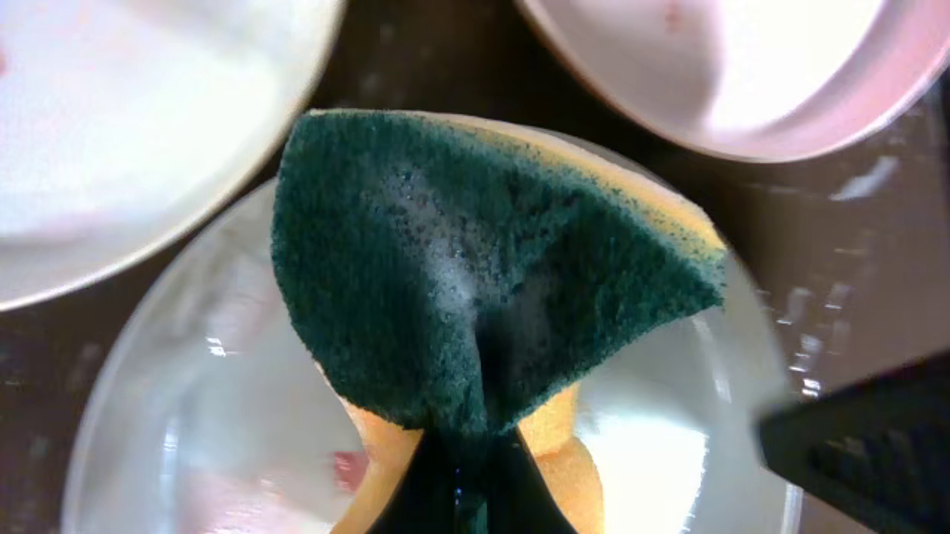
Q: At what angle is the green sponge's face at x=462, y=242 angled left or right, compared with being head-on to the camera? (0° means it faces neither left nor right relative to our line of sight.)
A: 8° left.
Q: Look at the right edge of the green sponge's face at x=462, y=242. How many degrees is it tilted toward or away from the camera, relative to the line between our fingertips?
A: 6° toward.
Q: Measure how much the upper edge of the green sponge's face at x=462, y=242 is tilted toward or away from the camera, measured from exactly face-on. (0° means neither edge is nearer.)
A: 3° toward.
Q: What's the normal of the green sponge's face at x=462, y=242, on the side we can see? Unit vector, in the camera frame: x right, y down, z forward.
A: (-0.11, 0.10, -0.99)
